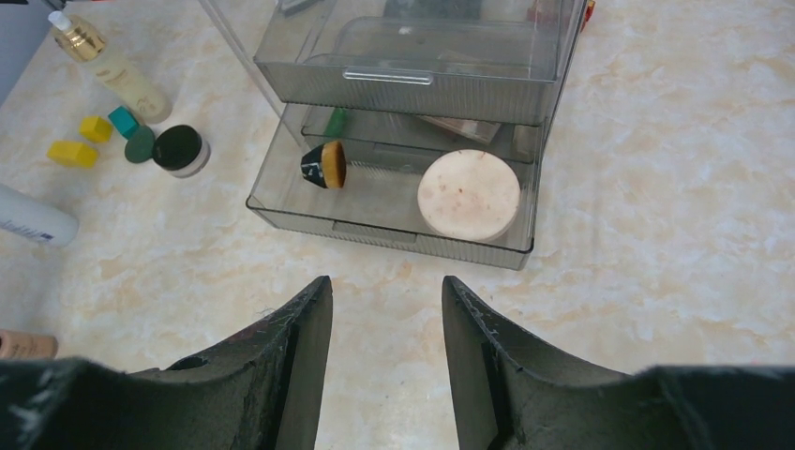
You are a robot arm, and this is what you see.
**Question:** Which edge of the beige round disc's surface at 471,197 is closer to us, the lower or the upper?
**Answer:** Lower.

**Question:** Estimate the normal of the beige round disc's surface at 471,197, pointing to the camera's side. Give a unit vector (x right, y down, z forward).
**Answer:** [-0.19, -0.36, -0.92]

